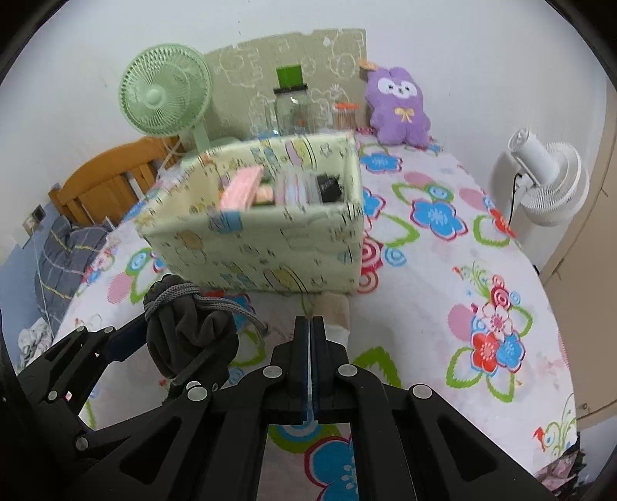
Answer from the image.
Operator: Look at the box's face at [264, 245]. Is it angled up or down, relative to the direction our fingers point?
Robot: down
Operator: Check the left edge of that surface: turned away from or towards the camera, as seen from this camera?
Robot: away
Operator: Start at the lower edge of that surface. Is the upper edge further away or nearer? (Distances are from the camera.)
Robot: nearer
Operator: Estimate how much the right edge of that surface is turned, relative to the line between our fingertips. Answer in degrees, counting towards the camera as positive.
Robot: 6
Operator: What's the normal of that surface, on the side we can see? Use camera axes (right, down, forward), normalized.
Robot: [-0.09, 0.72, -0.68]
